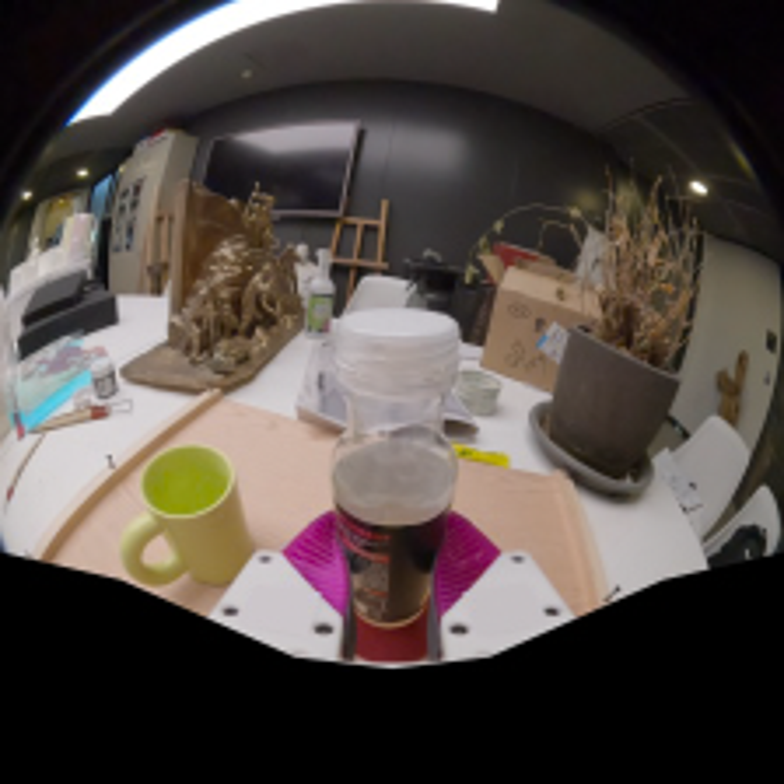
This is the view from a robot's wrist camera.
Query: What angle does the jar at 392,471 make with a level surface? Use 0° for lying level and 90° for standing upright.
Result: 79°
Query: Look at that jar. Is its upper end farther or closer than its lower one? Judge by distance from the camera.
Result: closer
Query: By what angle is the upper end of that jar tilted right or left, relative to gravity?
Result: left by 11°
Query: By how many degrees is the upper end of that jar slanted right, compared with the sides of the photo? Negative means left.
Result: -1
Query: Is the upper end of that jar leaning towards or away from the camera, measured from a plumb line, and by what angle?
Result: away from the camera by 4°
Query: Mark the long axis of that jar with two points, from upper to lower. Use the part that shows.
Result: 390,310 and 394,628
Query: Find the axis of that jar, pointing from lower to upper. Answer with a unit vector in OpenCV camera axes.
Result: (-0.01, -0.94, -0.35)
